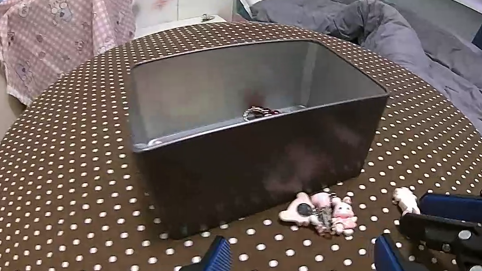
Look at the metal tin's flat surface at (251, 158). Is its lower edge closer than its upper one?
Nope.
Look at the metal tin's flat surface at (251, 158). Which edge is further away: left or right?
Right.
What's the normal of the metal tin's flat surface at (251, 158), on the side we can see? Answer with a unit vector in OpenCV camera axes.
[0.35, 0.58, -0.74]
